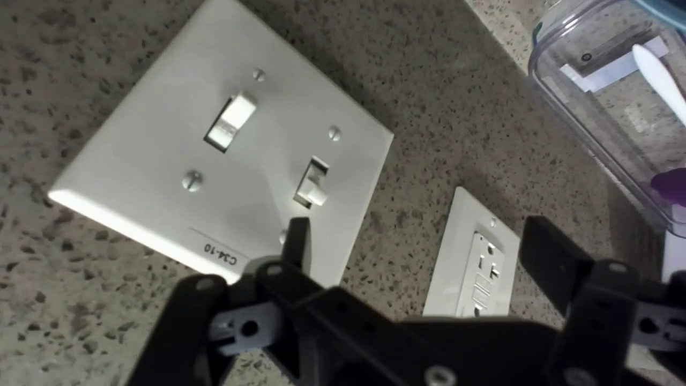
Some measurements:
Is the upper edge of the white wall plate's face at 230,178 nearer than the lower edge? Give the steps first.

Normal (right, down, forward): [0.59, -0.20, -0.78]
Result: Nope.

